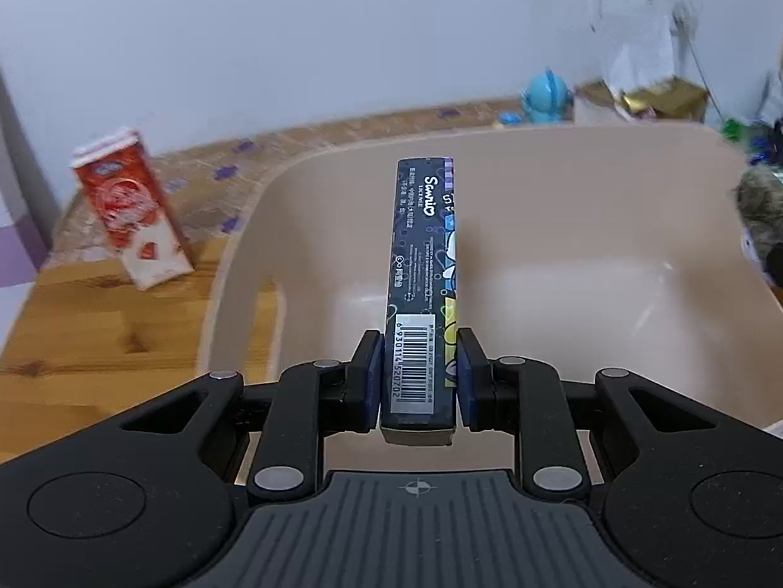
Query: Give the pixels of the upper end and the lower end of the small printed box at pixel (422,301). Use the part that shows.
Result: (425,157) and (419,445)
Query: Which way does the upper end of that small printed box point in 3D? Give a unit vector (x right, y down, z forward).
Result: x=0.05, y=-0.85, z=0.52
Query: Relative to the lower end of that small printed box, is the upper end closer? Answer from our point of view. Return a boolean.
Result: False
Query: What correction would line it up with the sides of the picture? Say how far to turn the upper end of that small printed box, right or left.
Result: Turn it 1 deg left.
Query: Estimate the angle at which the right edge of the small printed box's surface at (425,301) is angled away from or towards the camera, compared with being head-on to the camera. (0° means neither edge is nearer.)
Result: 3 deg towards the camera.
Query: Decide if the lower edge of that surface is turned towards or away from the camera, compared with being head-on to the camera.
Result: Towards the camera.
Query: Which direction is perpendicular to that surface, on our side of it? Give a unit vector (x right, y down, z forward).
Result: x=-0.11, y=-0.52, z=-0.85
